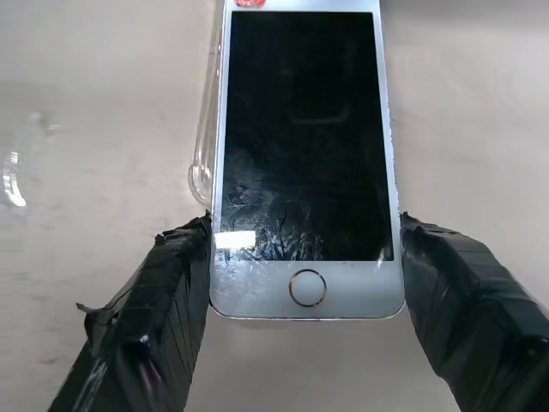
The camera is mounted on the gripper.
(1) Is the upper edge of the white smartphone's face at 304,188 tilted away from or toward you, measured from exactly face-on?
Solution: Away
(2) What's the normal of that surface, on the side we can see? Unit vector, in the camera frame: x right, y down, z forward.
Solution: (-0.02, -0.27, -0.96)
